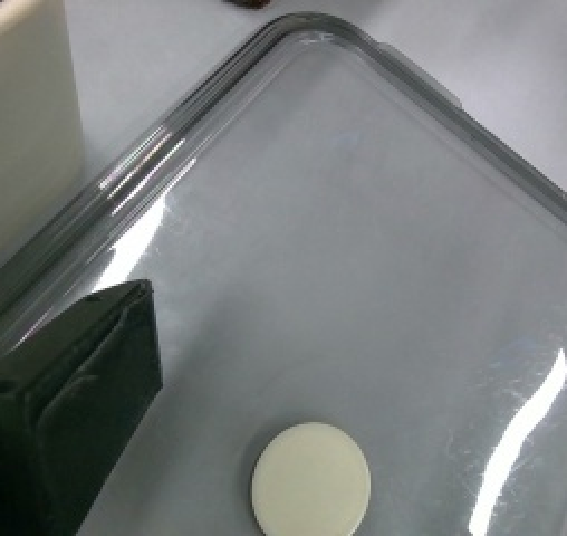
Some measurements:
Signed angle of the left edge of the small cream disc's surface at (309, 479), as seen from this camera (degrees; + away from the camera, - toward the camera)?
-17
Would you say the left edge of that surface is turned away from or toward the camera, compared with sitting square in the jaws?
toward the camera
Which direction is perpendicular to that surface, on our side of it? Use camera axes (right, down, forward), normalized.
[0.23, -0.27, -0.93]
